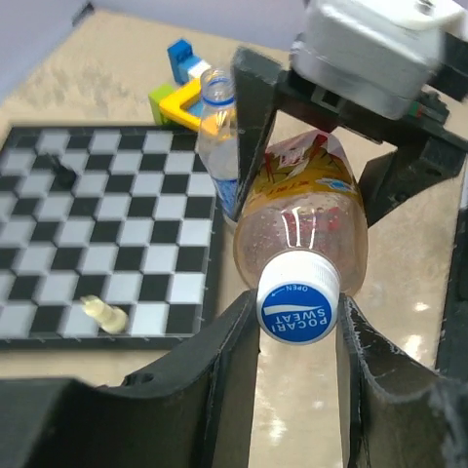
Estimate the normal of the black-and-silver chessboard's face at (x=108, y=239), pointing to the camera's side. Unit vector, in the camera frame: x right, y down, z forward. x=-0.16, y=-0.48, z=-0.86
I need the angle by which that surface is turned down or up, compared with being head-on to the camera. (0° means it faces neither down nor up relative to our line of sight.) up by 31 deg
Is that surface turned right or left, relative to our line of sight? left
